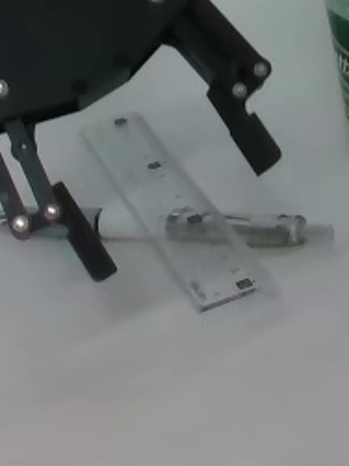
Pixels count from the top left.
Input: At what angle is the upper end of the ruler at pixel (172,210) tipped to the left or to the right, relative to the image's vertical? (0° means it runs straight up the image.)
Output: To the left by 38 degrees
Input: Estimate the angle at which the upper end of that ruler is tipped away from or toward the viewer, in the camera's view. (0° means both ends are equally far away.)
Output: Away from the viewer by 51 degrees
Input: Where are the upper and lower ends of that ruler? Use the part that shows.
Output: (100,116) and (246,306)
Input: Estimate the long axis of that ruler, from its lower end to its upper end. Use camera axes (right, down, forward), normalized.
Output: [-0.40, -0.52, 0.76]
